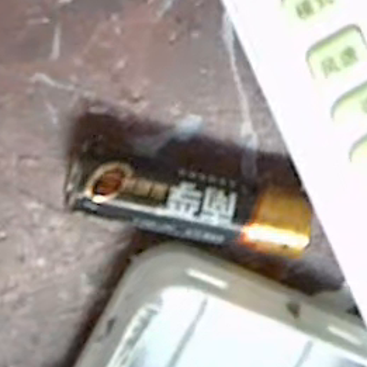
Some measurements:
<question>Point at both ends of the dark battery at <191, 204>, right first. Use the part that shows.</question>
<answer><313, 231> and <67, 177></answer>
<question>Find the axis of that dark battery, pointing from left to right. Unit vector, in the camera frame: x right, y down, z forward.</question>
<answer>(0.95, 0.22, 0.22)</answer>
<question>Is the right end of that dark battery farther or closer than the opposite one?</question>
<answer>farther</answer>
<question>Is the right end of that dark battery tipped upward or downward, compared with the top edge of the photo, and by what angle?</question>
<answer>downward by 12°</answer>
